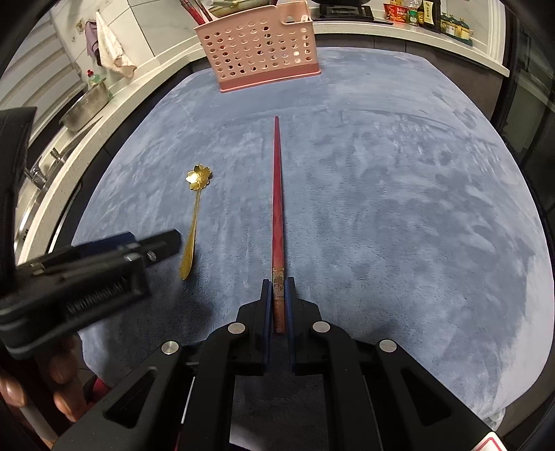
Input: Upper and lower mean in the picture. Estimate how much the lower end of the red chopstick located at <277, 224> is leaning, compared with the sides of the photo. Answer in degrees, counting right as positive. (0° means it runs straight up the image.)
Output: 0
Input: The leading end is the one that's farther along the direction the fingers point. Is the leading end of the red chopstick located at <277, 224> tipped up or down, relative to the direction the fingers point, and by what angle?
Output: up by 42 degrees
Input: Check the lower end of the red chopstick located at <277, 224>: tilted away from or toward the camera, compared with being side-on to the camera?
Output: toward
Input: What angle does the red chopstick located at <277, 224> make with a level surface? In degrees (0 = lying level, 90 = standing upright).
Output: 5 degrees
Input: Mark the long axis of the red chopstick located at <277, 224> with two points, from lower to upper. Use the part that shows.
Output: <278, 333> and <276, 116>
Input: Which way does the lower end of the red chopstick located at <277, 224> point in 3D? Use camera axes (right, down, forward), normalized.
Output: [0.01, 0.82, -0.58]
